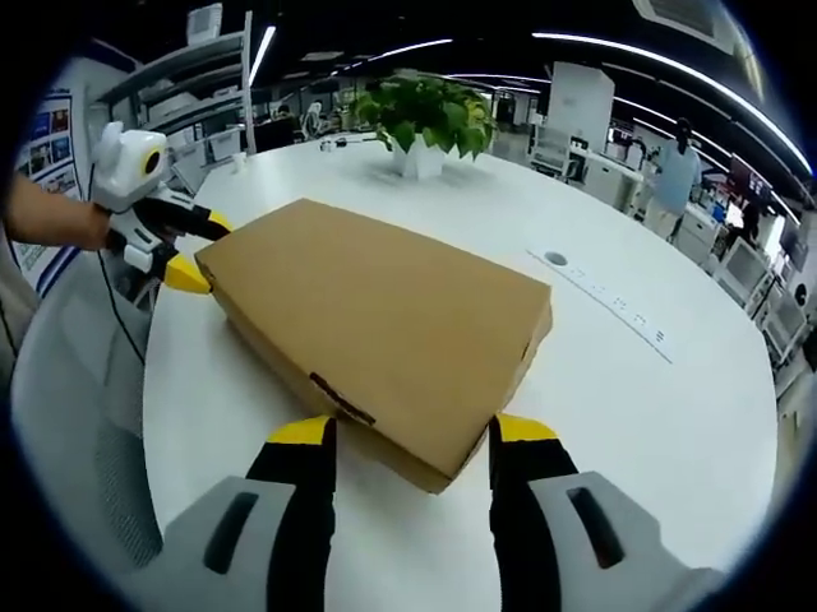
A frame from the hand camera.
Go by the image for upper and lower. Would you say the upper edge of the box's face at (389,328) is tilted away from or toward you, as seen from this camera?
Away from me.
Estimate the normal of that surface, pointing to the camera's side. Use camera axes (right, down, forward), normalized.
[0.01, -0.73, -0.68]
